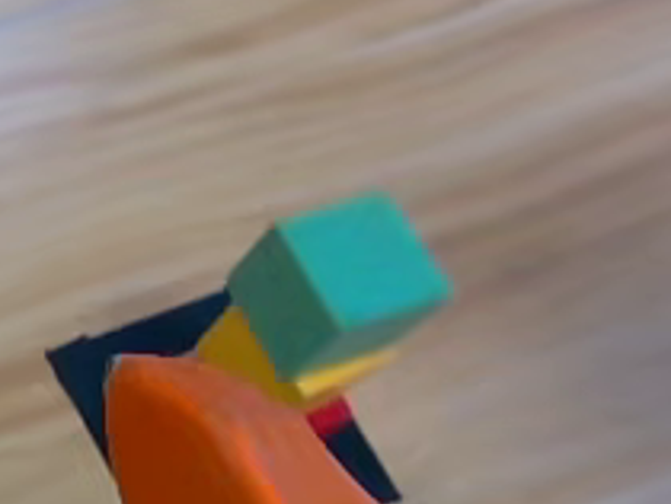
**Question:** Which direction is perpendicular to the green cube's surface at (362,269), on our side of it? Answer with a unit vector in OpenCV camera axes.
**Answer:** x=0.37, y=-0.51, z=-0.78

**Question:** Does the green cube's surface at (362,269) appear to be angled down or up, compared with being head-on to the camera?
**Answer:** up

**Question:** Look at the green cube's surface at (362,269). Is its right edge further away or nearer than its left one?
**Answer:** further away

